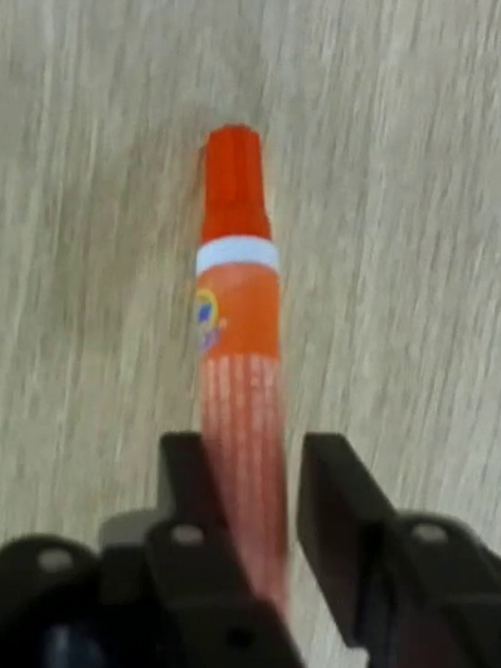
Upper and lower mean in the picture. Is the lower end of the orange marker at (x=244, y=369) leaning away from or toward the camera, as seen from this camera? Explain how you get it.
Ends: lower (x=259, y=610); upper (x=229, y=126)
Axis, upper to lower (right, down, forward): x=0.06, y=0.91, z=-0.42
Result: Toward.
